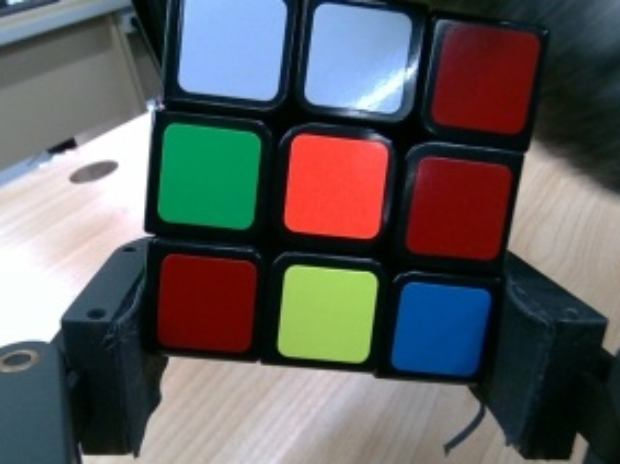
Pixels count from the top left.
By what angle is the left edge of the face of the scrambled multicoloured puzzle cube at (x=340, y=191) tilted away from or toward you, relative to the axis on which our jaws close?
away from me by 1°

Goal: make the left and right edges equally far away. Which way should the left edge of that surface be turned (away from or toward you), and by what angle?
turn it away from me by 9°

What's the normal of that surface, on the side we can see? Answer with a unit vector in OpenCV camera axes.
[0.09, 0.09, -0.99]

